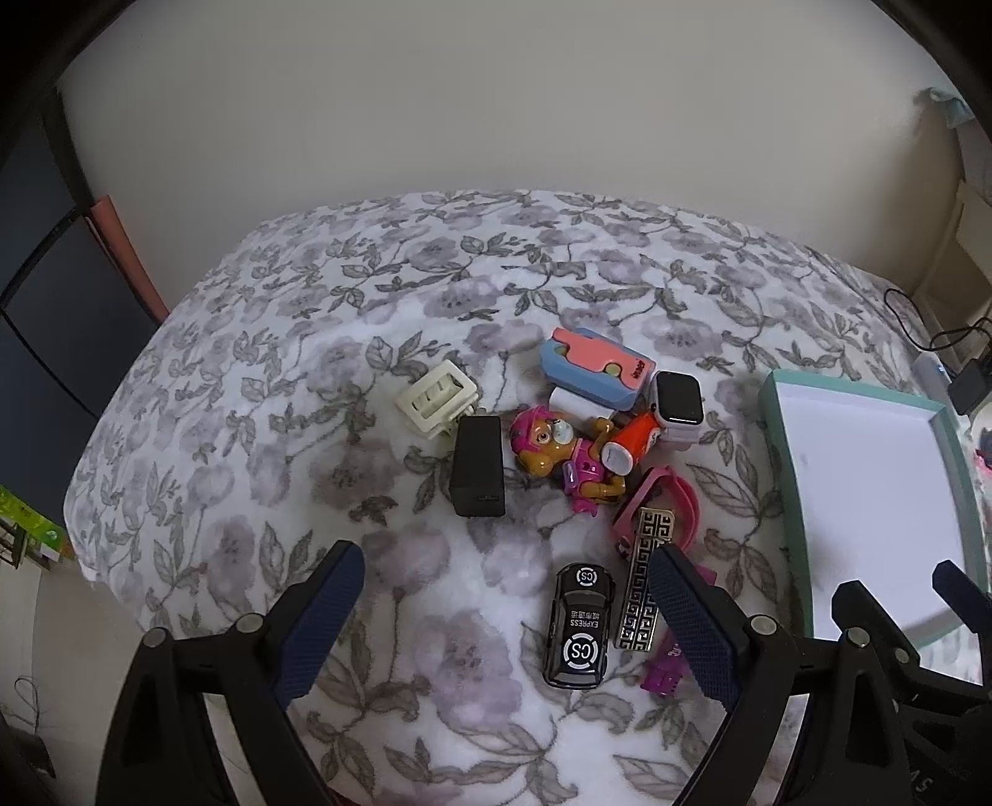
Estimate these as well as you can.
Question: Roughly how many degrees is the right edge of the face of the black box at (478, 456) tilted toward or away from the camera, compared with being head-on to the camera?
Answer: toward by 5 degrees

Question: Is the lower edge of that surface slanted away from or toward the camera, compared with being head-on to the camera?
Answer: toward

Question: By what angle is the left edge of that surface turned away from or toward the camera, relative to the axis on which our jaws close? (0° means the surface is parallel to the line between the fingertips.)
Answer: away by 2 degrees

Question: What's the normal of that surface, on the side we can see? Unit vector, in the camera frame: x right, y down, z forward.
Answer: (-0.04, -0.65, -0.76)

